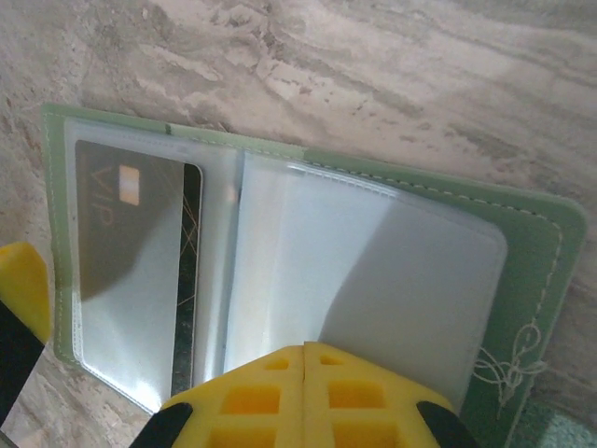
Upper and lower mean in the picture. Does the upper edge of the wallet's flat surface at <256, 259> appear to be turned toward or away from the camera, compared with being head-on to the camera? toward
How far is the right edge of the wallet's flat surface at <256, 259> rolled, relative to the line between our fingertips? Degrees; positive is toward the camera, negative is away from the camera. 28
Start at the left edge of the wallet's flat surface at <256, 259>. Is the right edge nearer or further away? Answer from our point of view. nearer
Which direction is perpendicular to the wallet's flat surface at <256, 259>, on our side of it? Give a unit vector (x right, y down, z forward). x=-0.48, y=0.16, z=-0.86
